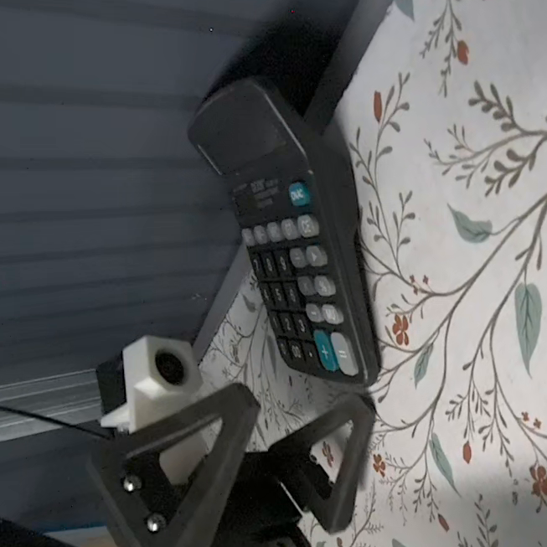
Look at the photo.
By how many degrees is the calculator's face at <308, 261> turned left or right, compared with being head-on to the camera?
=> left by 57 degrees
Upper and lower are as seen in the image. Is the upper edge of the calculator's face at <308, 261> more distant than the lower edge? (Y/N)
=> N
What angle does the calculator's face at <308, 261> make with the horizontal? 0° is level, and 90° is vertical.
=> 12 degrees
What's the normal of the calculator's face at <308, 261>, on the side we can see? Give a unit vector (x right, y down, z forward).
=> (-0.83, 0.29, -0.48)
